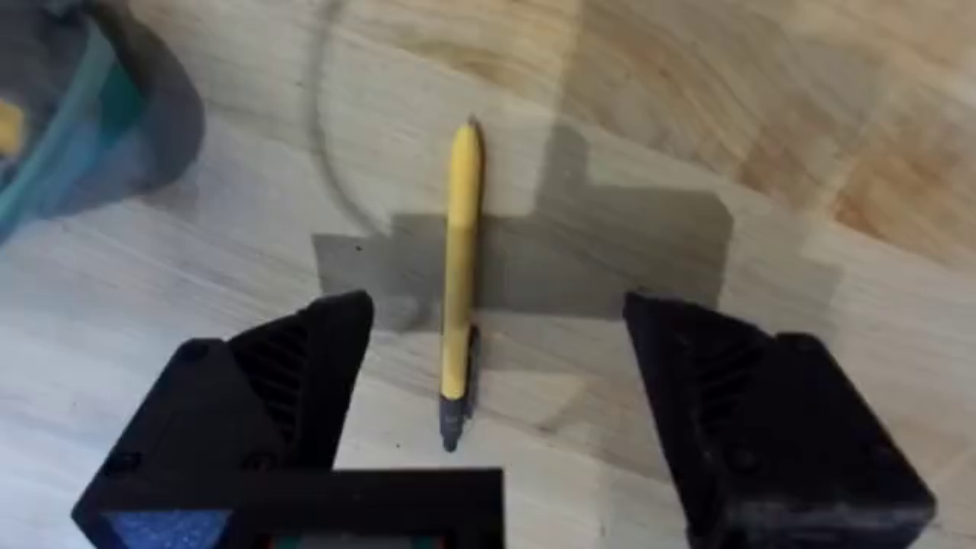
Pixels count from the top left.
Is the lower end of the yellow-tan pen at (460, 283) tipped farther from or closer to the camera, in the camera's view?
farther from the camera

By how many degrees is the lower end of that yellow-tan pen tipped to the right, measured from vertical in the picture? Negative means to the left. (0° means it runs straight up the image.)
-3

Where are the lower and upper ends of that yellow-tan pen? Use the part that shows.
(451, 450) and (469, 119)

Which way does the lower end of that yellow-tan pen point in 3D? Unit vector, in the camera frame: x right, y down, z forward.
[-0.07, 0.87, 0.49]

